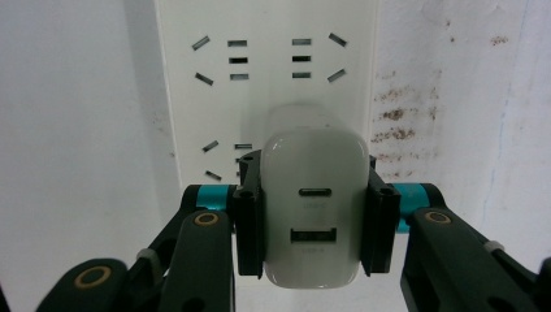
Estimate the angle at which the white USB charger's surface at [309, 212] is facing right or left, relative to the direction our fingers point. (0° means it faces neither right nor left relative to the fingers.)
0 degrees.
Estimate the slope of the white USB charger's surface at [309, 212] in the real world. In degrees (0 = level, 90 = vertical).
2 degrees.
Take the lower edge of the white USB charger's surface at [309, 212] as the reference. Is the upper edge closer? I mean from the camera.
Yes.
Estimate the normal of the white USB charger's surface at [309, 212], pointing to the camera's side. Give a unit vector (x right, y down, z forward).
[0.00, 0.27, -0.96]
